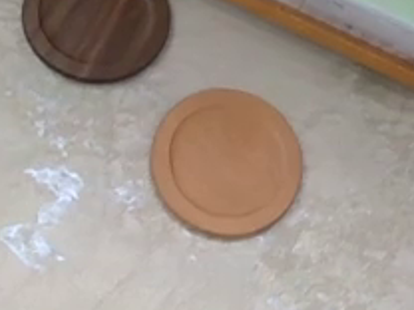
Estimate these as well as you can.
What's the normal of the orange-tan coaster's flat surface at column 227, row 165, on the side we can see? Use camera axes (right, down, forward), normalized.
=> [0.15, -0.31, -0.94]
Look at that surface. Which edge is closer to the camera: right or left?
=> The left edge
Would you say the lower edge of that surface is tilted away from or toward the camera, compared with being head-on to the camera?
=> Toward the camera
